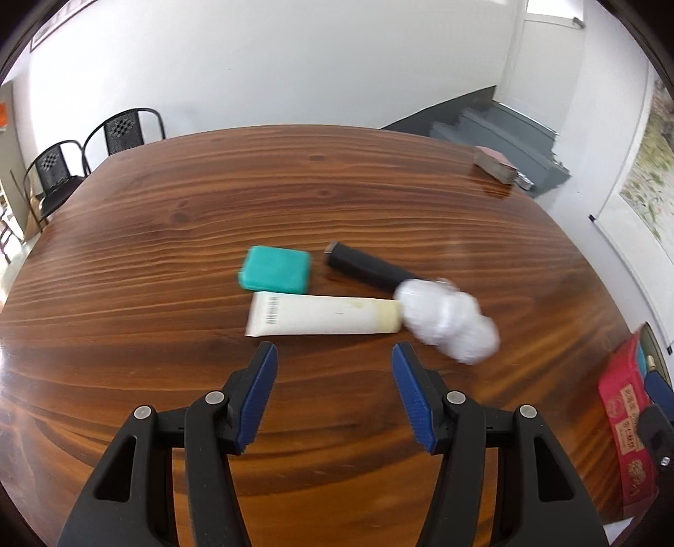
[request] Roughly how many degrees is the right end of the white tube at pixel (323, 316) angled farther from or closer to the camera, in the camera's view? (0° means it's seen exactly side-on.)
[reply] 0°.
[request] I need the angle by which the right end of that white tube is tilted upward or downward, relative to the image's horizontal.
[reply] 2° downward.
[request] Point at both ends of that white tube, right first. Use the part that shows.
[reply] (400, 318) and (246, 312)
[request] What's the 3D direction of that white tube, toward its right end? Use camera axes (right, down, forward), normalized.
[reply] x=1.00, y=0.04, z=0.05
